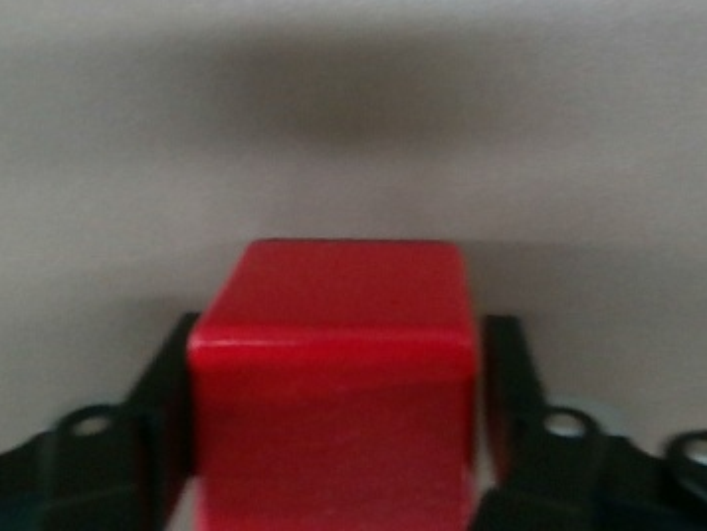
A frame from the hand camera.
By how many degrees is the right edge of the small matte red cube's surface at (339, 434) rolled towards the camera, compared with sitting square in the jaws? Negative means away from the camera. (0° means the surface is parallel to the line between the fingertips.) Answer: -2
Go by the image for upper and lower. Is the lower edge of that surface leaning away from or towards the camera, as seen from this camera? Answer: Away from the camera.
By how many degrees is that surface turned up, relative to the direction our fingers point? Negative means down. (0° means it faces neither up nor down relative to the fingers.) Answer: -2
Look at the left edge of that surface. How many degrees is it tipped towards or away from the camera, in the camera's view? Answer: Away from the camera by 3°.
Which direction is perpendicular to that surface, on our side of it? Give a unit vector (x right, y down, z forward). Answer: (-0.03, 0.38, -0.93)
